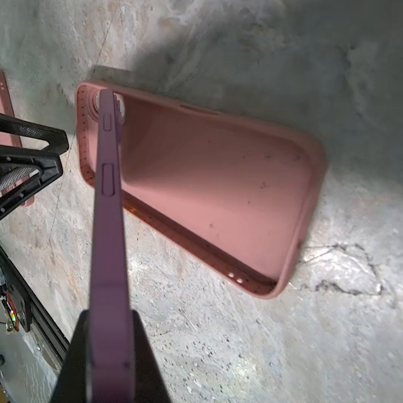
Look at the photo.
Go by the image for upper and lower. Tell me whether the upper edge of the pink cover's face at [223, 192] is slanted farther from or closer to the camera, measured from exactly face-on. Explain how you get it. Normal (right, down, forward): x=-0.55, y=0.34, z=-0.76
Result: closer
